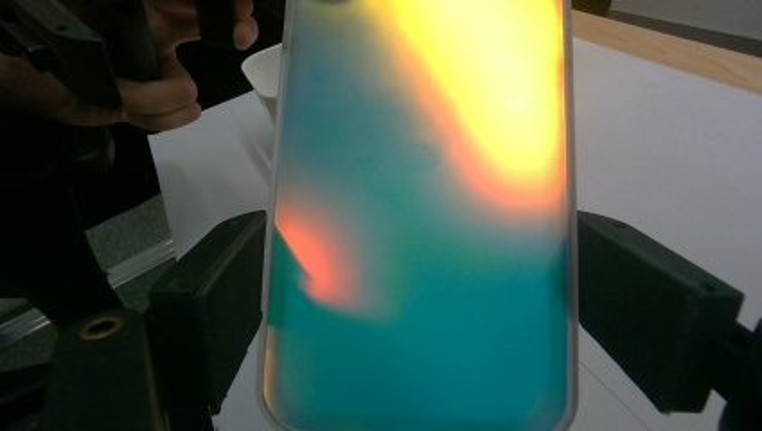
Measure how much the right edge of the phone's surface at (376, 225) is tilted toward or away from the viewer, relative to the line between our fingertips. toward by 3°
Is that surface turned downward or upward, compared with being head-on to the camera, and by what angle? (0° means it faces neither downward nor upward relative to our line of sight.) up by 2°
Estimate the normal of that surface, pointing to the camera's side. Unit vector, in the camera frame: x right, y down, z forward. [-0.05, -0.06, -1.00]
